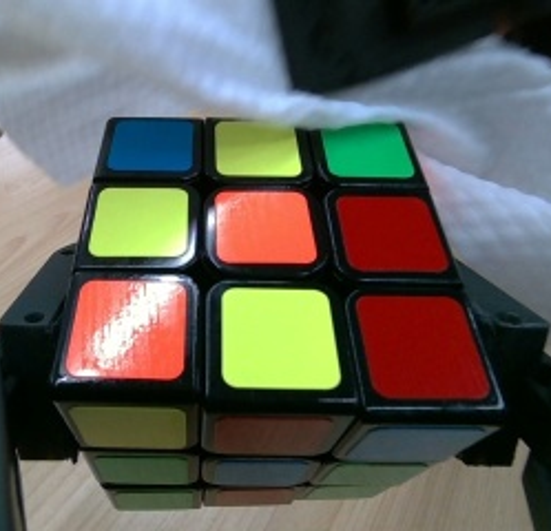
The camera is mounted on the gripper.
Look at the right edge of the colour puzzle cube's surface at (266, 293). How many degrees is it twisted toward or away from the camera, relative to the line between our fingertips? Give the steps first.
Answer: Normal (right, down, forward): x=0.15, y=-0.56, z=-0.81
Line between the fingertips: x=0.99, y=0.00, z=0.16
Result: away by 1°
